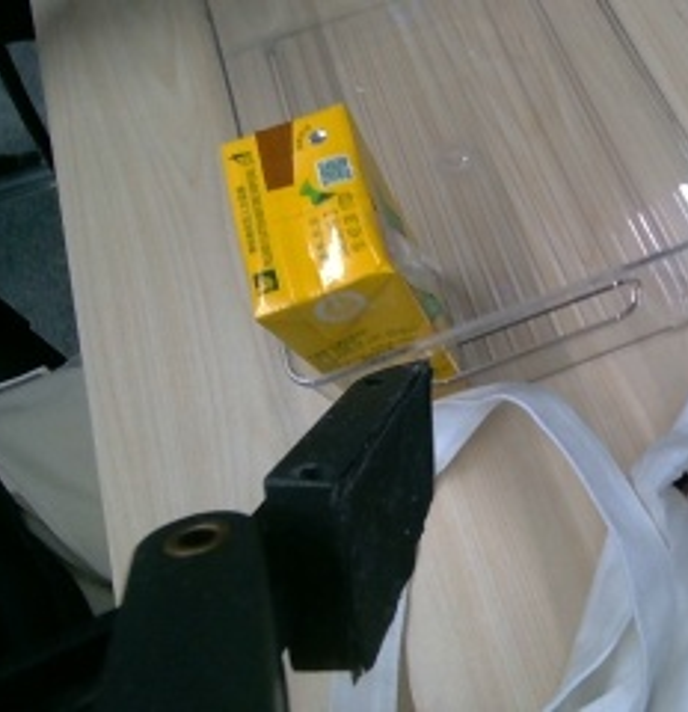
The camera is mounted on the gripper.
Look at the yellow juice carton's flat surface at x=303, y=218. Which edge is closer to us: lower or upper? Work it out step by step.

Normal (right, down, forward): (-0.37, -0.34, -0.86)
Result: Lower.

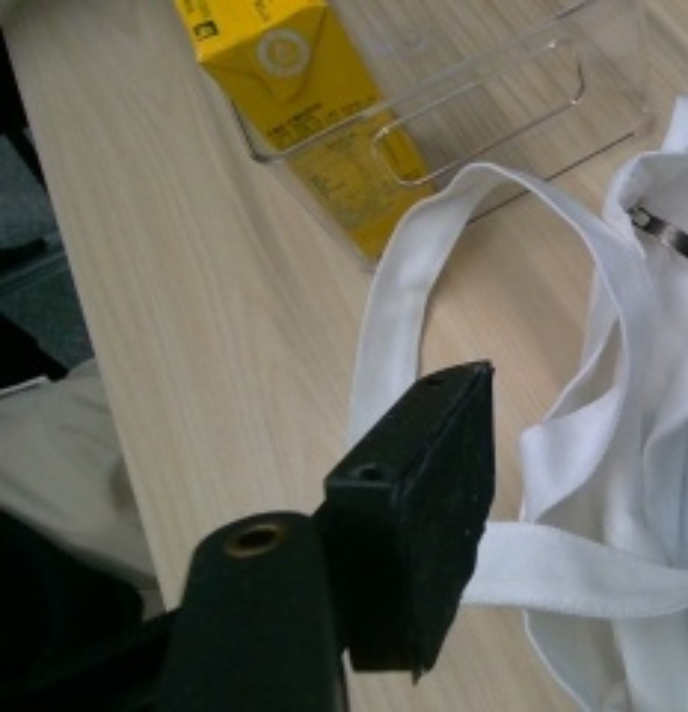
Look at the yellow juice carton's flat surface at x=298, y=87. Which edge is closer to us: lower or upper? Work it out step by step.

Normal (right, down, forward): (0.28, 0.73, -0.62)
Result: Upper.

